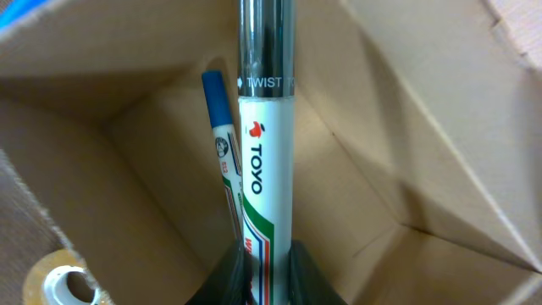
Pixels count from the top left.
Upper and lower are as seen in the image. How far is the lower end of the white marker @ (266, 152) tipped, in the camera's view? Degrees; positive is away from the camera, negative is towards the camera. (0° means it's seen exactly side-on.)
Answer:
13
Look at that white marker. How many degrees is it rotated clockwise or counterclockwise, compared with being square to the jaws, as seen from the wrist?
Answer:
counterclockwise by 1°
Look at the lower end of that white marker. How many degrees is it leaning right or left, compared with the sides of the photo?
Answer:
0°
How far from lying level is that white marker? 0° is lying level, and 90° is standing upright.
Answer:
12°
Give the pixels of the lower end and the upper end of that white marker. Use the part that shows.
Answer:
(267, 304) and (266, 0)
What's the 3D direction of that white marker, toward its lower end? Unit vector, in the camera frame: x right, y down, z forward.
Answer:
[0.00, 0.98, 0.18]
